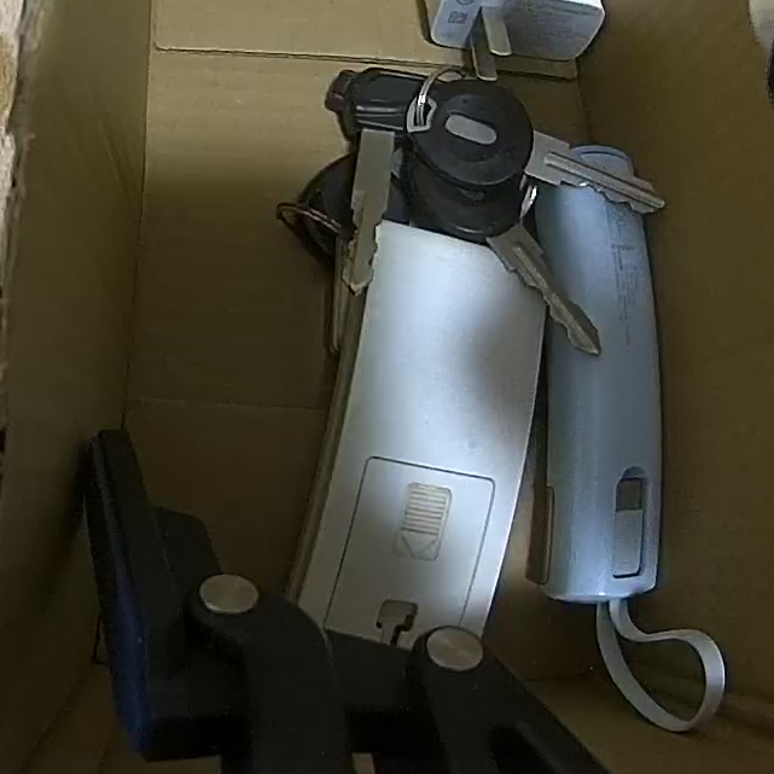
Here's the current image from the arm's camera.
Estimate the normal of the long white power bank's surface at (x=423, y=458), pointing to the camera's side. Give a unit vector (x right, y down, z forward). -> x=0.26, y=-0.06, z=-0.96
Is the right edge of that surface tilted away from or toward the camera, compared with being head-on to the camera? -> away
